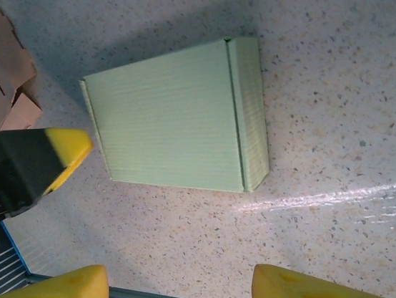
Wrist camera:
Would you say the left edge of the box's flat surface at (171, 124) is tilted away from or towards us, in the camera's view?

away

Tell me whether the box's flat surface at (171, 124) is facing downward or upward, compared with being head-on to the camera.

down

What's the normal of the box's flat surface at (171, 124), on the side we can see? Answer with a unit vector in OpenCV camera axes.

(-0.51, 0.30, -0.80)

